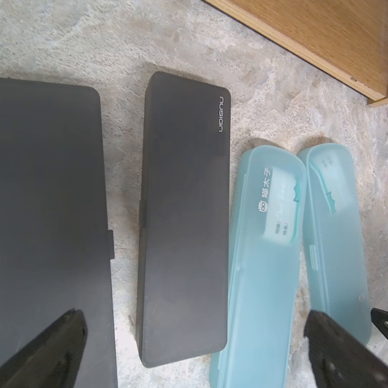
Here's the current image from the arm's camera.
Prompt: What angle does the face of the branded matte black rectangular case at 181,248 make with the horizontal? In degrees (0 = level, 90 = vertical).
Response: 1 degree

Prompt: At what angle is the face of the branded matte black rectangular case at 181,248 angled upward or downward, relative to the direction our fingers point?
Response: up by 30 degrees

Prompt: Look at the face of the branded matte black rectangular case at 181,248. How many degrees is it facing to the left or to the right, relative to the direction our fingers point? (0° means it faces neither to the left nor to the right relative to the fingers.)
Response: right by 27 degrees

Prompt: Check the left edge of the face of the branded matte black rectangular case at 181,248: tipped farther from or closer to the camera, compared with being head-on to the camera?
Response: closer

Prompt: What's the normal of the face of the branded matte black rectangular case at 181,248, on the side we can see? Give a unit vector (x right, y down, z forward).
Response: x=0.38, y=-0.02, z=-0.92

